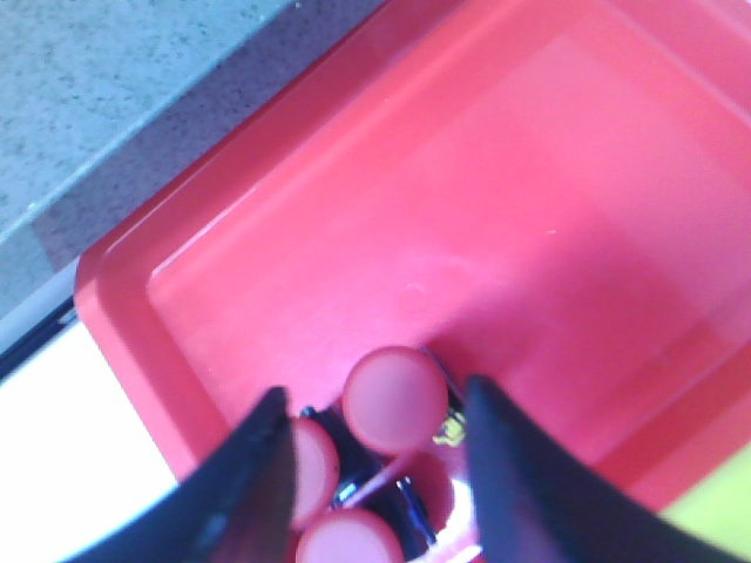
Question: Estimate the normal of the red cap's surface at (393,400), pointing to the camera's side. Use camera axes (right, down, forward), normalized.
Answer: [-0.19, -0.17, -0.97]

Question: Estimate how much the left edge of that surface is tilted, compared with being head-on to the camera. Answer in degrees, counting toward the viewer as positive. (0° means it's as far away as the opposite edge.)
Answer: -9

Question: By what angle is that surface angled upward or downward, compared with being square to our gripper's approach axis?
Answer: up by 32 degrees

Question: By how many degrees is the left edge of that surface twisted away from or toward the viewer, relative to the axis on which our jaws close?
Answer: away by 10 degrees

